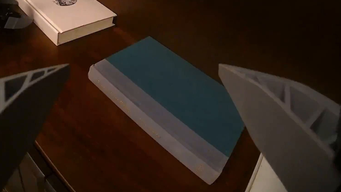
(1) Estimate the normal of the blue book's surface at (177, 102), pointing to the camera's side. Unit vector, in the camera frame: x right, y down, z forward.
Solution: (0.31, -0.65, -0.70)
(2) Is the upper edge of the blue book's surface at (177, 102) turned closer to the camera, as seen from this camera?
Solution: no
